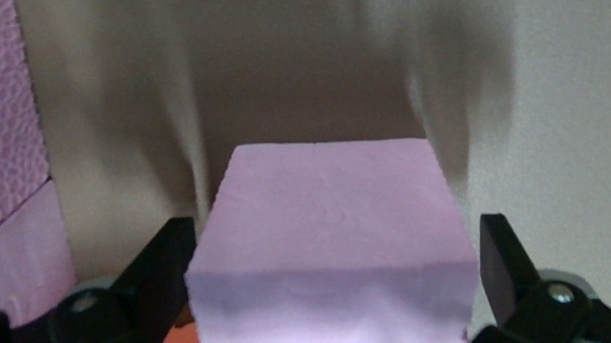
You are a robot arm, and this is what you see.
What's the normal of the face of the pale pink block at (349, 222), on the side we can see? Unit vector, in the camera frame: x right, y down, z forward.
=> x=-0.05, y=-0.85, z=-0.53
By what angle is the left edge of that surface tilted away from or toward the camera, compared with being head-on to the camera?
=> Away by 2 degrees.
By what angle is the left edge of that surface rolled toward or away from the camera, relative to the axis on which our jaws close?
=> Toward by 1 degree.
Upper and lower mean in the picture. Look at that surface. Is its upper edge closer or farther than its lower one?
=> Farther.
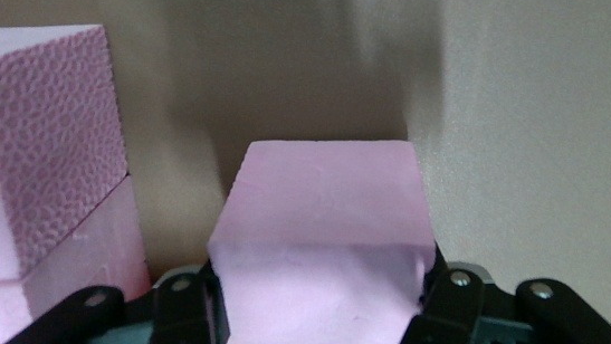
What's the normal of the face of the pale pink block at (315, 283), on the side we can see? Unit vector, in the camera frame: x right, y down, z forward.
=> x=-0.11, y=0.47, z=-0.88
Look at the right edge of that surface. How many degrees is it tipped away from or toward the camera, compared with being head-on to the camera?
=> Toward by 6 degrees.
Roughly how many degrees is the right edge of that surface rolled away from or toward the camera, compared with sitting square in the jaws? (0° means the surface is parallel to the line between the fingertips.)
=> 0 degrees.
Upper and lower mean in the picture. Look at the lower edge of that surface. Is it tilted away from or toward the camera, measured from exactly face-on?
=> Away.
